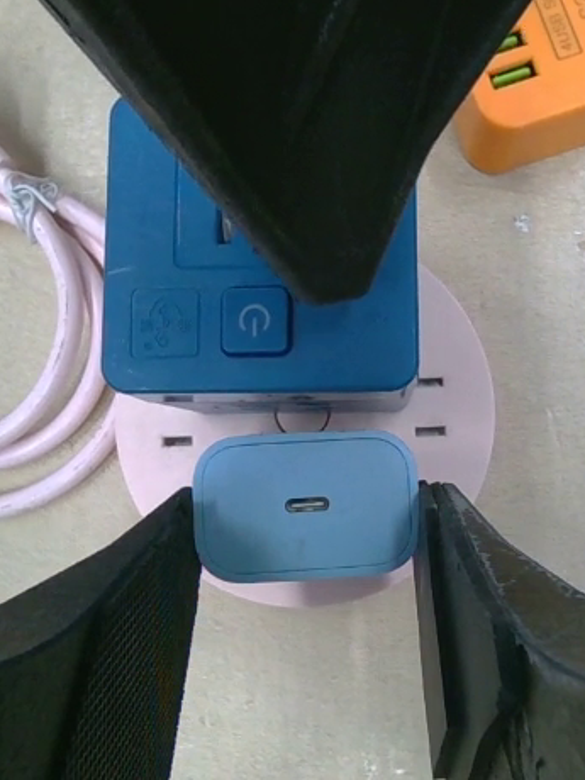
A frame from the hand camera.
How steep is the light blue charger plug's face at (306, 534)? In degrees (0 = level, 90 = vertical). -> 6°
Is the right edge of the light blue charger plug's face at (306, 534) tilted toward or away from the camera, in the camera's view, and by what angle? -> 2° toward
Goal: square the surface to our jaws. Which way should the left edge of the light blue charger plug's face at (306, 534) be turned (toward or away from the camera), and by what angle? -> turn it 2° away from the camera
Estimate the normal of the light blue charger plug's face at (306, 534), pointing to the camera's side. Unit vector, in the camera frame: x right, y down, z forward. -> x=-0.05, y=-0.07, z=-1.00
